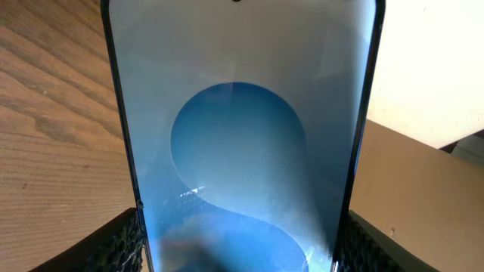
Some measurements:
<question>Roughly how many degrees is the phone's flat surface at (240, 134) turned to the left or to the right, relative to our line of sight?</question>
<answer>To the left by 4°</answer>
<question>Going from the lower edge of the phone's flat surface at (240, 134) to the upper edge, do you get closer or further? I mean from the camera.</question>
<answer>Closer</answer>
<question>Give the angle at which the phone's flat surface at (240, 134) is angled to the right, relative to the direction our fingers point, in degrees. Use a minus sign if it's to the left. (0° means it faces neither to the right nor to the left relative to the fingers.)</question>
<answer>-3</answer>
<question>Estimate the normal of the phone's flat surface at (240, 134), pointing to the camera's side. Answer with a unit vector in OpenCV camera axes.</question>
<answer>(-0.05, 0.30, -0.95)</answer>
